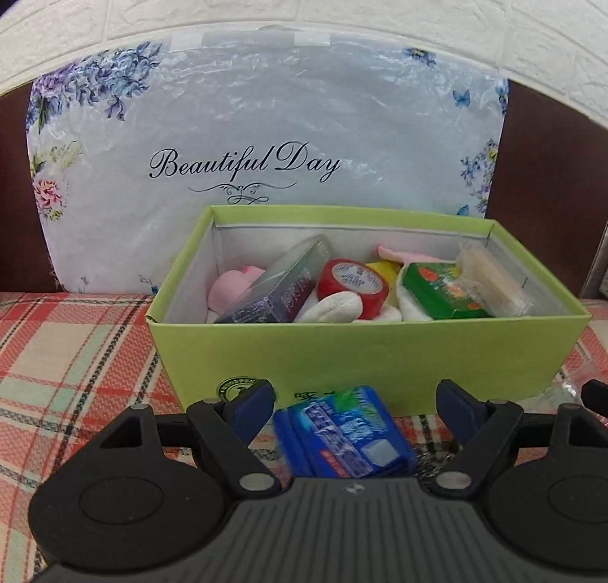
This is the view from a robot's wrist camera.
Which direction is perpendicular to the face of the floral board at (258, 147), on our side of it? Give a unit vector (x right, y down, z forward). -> [0.03, 0.53, -0.85]
